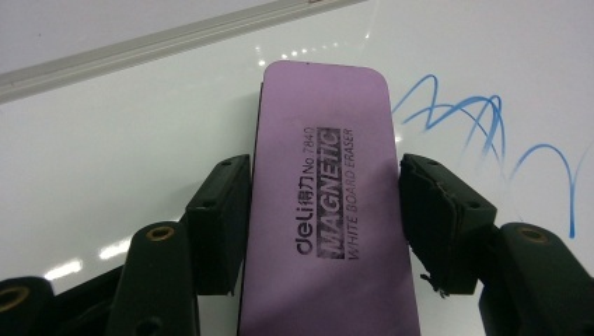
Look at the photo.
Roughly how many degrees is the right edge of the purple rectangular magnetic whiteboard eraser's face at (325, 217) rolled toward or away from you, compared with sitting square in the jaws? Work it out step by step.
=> Normal (right, down, forward): (0.07, -0.43, -0.90)
Line between the fingertips: (1.00, 0.00, 0.00)
Result: 4 degrees away
